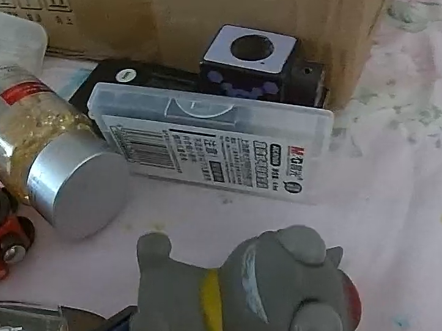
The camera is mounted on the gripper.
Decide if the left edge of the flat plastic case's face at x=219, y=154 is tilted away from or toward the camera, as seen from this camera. Away from the camera
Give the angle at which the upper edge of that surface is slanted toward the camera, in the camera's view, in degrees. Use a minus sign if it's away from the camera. 60
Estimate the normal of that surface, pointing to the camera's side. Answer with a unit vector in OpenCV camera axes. (-0.23, 0.85, -0.47)
